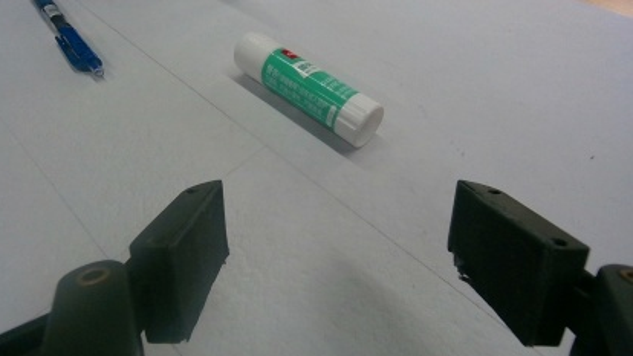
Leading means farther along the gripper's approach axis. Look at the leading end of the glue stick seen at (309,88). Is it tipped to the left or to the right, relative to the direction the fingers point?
to the left
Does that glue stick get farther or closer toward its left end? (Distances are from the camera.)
farther
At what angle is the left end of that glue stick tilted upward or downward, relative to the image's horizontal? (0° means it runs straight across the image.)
33° upward
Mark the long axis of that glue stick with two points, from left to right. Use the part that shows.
(237,43) and (375,131)
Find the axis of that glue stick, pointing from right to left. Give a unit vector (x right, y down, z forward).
(-0.74, -0.57, 0.35)
